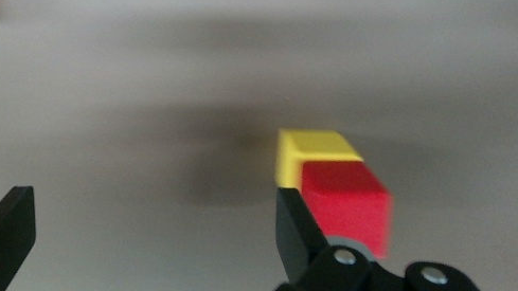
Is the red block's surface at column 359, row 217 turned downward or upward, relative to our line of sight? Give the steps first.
Normal (right, down, forward): (0.11, 0.44, -0.89)
Result: downward
